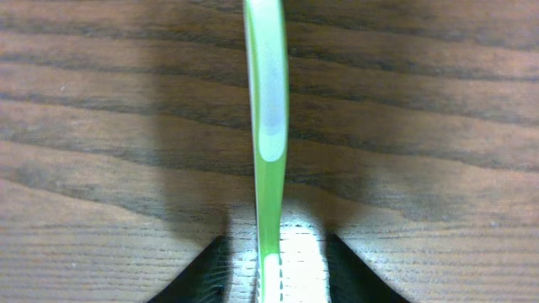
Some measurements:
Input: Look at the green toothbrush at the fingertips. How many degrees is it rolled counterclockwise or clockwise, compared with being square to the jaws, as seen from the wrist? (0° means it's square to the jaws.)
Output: 0 deg.
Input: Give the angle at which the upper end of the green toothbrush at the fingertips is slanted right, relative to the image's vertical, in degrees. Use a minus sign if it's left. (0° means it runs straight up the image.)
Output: 0
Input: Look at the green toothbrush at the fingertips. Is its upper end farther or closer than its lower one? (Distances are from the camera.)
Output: Closer.
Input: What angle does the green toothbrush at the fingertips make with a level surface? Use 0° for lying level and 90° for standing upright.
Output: 0 deg.
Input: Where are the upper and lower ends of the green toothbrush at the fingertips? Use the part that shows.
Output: <269, 0> and <268, 302>
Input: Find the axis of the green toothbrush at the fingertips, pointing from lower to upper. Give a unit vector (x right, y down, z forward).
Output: (0.00, -0.96, -0.29)
